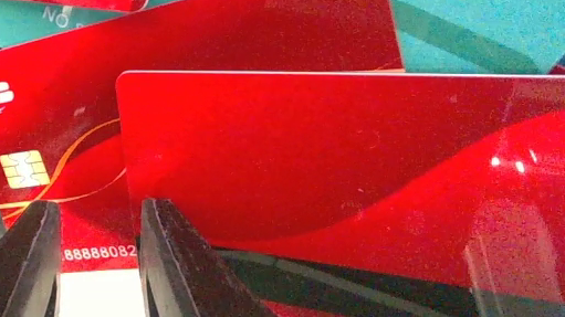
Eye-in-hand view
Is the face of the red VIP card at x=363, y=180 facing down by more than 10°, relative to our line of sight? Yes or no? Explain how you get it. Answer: Normal (right, down, forward): (-0.02, 0.48, -0.88)
Result: Yes.
